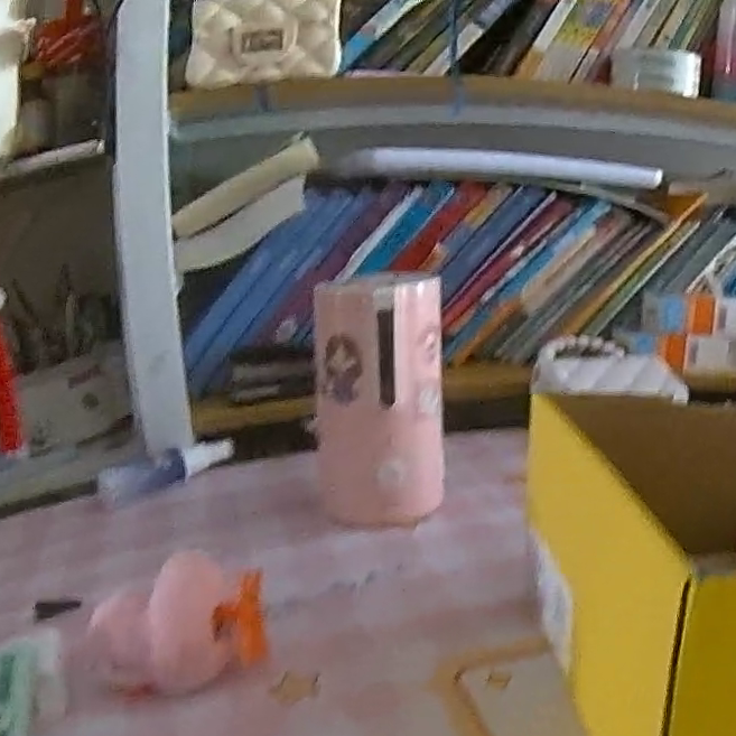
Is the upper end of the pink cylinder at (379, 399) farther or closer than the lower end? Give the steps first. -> Ends: upper (382, 274); lower (379, 526)
Axis, lower to upper (right, down, forward): [-0.01, -0.98, -0.20]
Result: Closer
